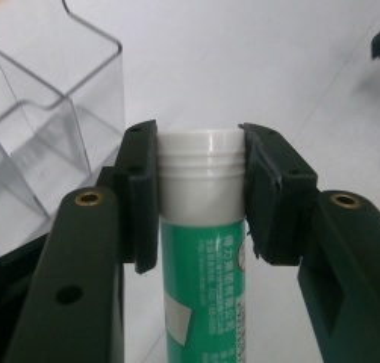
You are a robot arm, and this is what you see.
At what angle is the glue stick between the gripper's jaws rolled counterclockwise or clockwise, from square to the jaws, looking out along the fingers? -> Counterclockwise by 3°.
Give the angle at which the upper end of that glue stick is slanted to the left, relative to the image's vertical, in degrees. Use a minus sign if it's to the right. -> 3
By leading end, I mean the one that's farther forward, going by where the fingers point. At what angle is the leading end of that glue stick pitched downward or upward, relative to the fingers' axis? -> Upward by 71°.
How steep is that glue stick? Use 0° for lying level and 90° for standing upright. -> 25°.
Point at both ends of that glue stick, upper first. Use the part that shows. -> (197, 131) and (210, 362)
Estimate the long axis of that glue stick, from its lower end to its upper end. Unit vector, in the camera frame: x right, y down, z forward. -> (-0.06, -1.00, 0.03)
